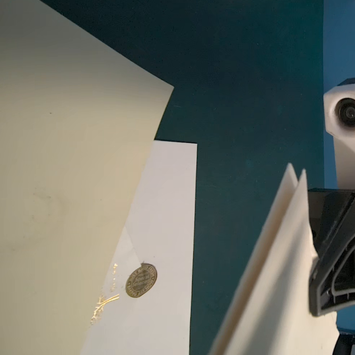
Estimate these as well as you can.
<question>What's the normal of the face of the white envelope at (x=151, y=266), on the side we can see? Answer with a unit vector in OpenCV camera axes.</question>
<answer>x=0.66, y=0.11, z=-0.74</answer>
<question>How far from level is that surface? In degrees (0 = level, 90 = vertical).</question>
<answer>0 degrees</answer>
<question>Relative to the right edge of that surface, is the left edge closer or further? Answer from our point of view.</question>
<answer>closer</answer>
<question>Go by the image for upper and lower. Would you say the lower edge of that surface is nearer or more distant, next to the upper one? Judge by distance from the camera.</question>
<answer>more distant</answer>
